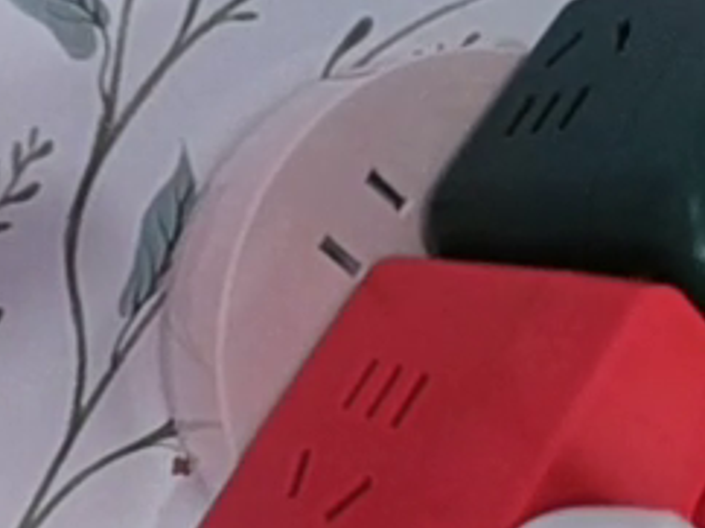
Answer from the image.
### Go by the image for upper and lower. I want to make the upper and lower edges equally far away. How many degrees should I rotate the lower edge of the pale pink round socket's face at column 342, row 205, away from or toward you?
turn it 5 degrees away from me

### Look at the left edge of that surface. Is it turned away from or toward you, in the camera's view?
toward me

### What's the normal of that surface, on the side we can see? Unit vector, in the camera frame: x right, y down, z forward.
[0.35, -0.03, -0.94]

